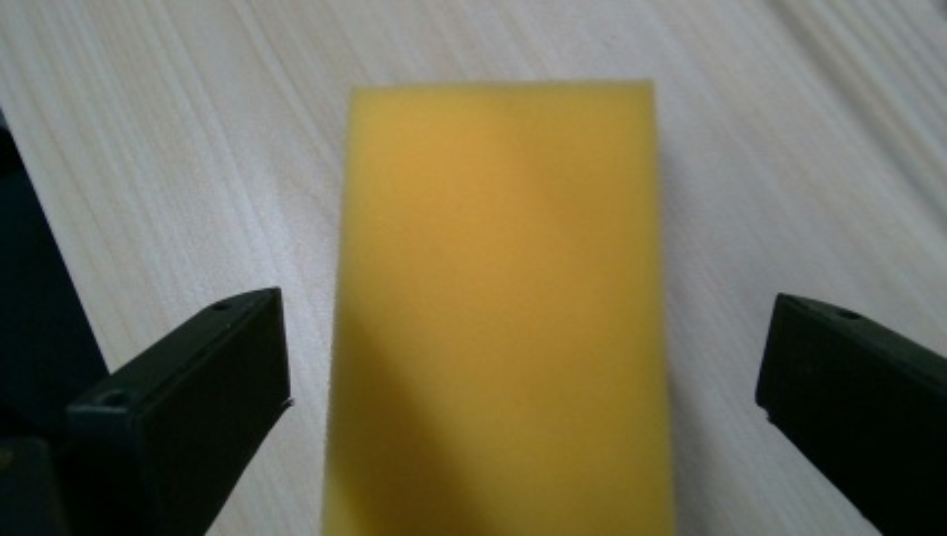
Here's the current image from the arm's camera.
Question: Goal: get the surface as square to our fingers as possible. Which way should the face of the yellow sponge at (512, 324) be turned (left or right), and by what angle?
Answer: Turn it 6 deg right

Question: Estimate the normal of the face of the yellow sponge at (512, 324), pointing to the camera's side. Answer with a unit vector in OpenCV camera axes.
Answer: (-0.08, -0.16, -0.98)

